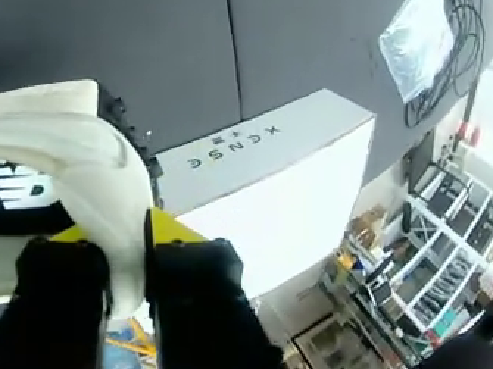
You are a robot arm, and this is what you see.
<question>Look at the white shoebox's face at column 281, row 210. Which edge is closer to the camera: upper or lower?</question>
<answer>Upper</answer>
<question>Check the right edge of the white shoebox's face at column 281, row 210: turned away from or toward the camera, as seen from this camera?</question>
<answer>Away</answer>
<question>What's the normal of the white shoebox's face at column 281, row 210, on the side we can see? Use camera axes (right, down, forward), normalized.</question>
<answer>[0.51, 0.58, -0.63]</answer>
